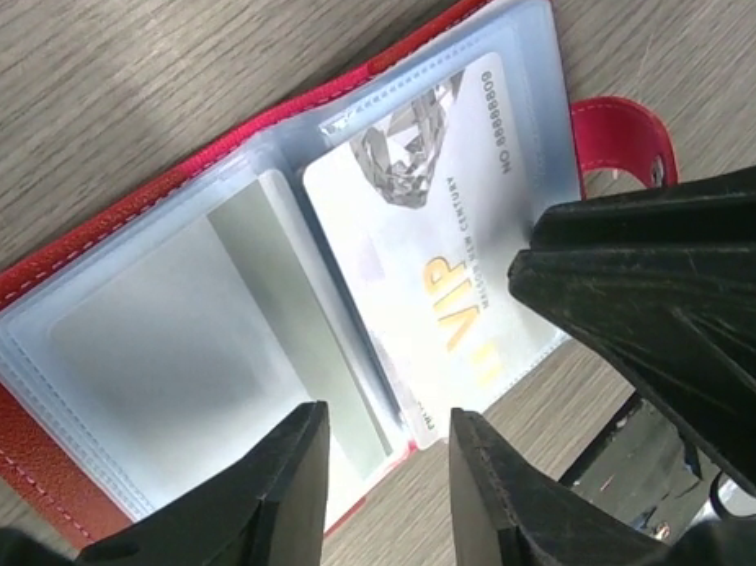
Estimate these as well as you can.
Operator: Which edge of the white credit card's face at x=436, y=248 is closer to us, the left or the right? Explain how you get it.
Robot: Normal (right, down, forward): x=0.55, y=0.31, z=-0.78
Result: The left edge
